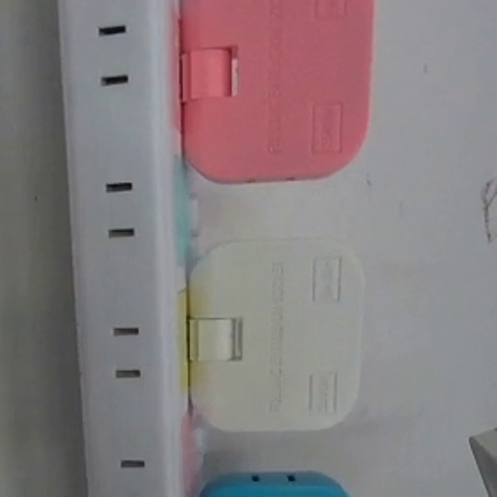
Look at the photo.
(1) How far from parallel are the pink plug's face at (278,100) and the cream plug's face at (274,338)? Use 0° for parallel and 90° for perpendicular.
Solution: 5 degrees
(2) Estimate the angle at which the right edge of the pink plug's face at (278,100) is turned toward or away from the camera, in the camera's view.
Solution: Away by 11 degrees
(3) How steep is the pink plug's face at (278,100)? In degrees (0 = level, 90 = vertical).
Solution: 44 degrees
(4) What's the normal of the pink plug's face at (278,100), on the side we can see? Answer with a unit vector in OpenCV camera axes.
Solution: (0.15, 0.03, -0.99)
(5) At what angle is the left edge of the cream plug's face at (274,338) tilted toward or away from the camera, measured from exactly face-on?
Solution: Toward by 8 degrees
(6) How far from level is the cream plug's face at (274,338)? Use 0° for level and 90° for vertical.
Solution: 47 degrees
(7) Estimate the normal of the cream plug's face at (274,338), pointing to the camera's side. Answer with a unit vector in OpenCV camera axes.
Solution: (0.10, -0.03, -0.99)
